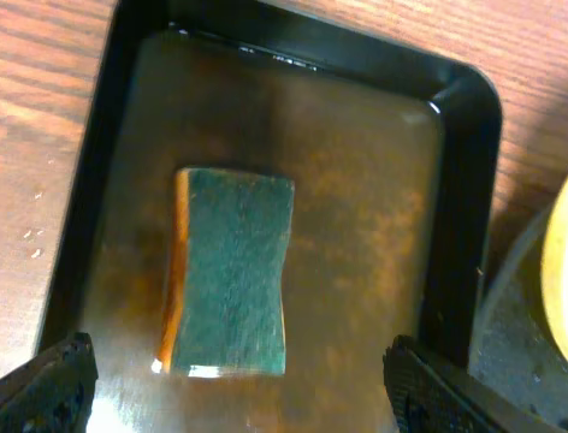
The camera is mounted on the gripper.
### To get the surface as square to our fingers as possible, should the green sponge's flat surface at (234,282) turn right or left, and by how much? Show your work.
Normal (right, down, forward): (0.26, -0.07, -0.96)
Fingers: (-0.09, -0.44, 0.89)
Result: Turn it left by 10 deg.

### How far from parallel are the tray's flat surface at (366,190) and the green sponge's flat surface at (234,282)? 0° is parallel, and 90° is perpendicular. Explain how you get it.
Normal (right, down, forward): (0.29, -0.06, -0.95)
Other normal: (0.26, -0.07, -0.96)
Result: 2 deg.

